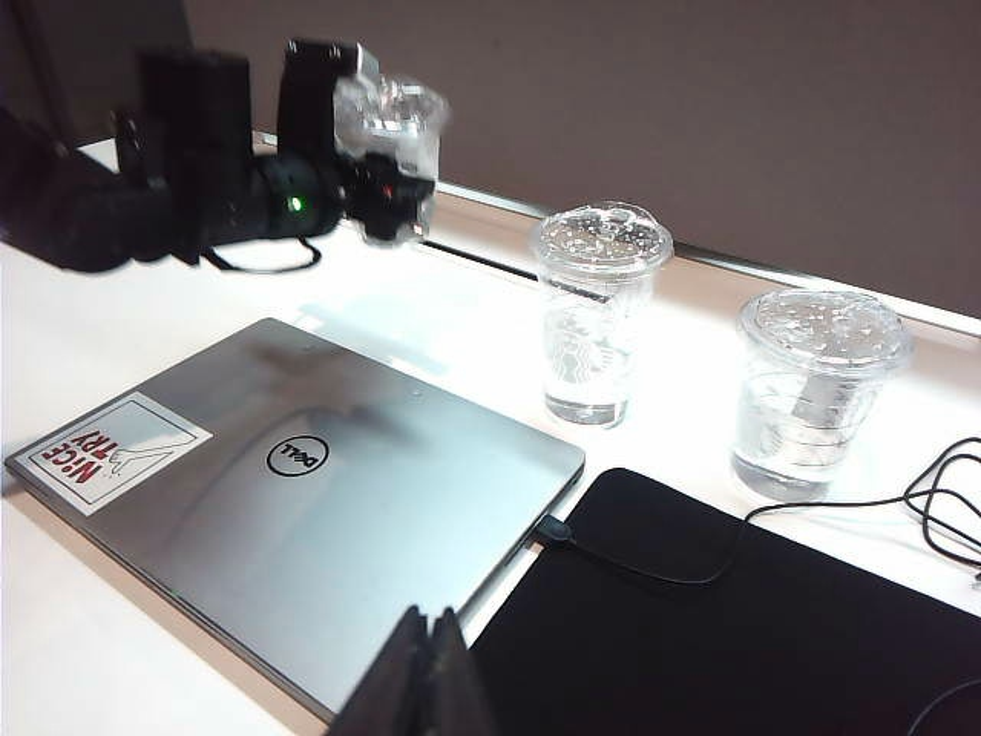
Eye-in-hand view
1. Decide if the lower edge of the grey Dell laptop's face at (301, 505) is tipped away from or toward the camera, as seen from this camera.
Toward the camera.
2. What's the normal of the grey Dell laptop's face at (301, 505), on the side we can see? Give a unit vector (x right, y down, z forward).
(0.00, -0.81, -0.59)
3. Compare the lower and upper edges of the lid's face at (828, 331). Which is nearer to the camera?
The lower edge.
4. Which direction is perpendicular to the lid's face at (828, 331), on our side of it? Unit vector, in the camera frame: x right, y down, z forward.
(-0.06, -0.77, -0.63)
